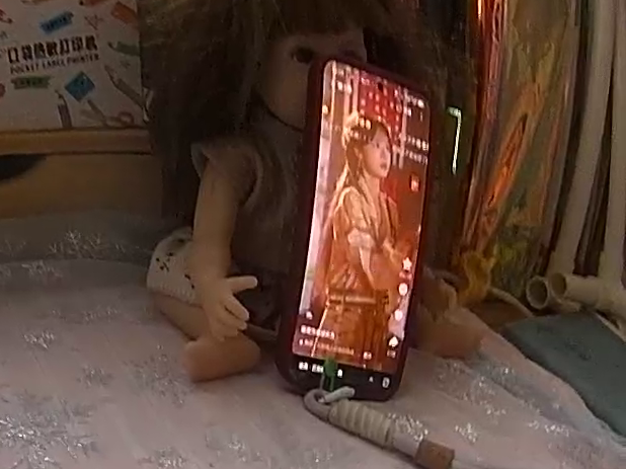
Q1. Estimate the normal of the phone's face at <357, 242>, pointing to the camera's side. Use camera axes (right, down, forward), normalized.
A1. [0.49, 0.05, -0.87]

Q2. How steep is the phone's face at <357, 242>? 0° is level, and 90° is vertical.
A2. 72°.

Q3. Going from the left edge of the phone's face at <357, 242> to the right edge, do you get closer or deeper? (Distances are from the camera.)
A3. Deeper.

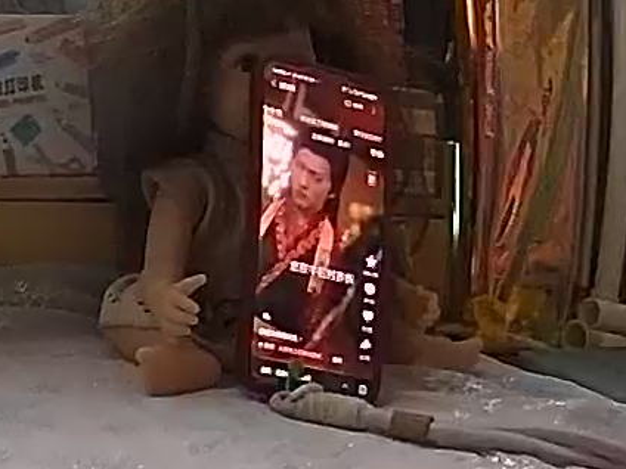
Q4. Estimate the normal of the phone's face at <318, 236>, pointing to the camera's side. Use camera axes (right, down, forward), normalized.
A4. [0.45, -0.17, -0.88]

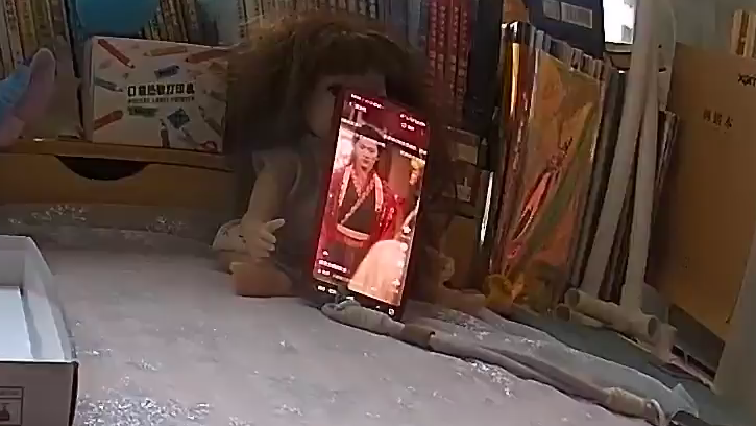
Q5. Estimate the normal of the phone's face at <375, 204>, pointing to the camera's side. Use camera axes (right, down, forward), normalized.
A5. [0.42, -0.16, -0.90]

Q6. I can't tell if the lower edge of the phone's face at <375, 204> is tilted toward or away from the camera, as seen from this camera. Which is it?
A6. Toward.

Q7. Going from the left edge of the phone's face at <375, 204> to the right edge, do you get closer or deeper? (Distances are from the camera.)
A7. Deeper.

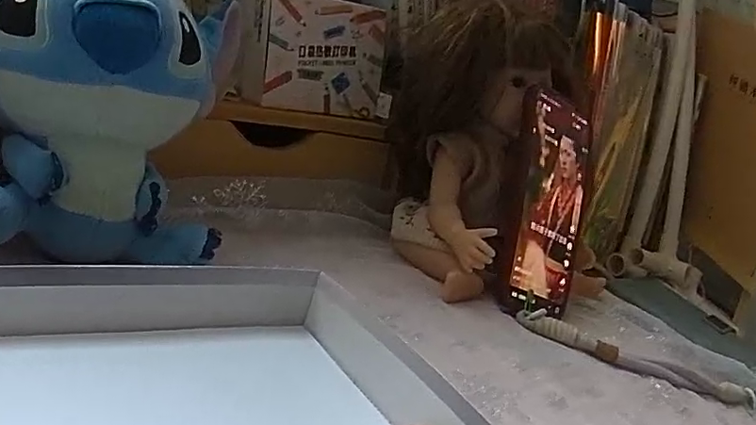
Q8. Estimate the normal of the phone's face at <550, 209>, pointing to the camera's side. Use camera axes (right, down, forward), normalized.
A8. [0.57, 0.04, -0.82]

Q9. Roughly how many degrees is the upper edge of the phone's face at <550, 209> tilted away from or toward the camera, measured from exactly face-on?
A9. Toward by 4°.

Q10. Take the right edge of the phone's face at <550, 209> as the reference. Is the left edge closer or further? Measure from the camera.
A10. Closer.

